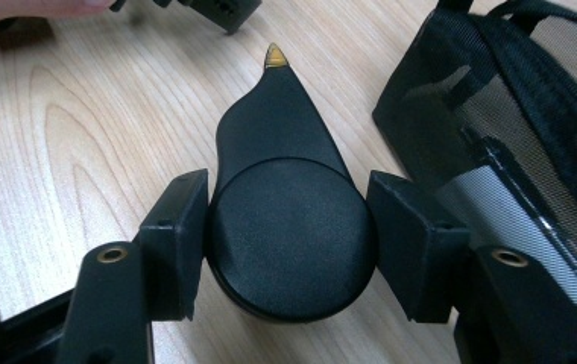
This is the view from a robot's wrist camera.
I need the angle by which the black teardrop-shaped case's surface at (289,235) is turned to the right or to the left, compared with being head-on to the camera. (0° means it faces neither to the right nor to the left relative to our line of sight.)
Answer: 6° right
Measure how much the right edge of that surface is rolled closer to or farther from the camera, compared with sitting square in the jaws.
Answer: 0°
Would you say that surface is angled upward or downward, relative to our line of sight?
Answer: Up
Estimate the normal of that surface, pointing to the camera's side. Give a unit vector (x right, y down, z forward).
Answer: x=0.10, y=-0.40, z=-0.91
